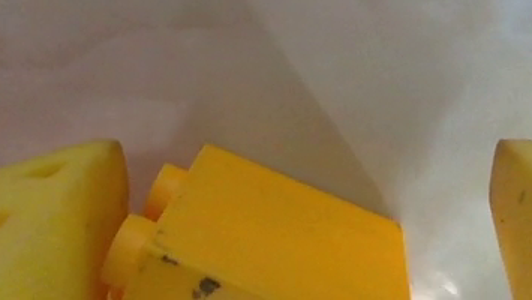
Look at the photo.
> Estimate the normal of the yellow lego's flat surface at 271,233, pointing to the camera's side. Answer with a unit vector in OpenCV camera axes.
[0.37, -0.83, -0.41]
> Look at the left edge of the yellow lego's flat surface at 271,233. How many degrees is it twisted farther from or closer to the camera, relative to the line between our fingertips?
Closer to the camera by 23°.
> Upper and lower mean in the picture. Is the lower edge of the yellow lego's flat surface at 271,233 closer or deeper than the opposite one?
Closer.
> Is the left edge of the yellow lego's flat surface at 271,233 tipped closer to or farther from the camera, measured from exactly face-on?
Closer to the camera.
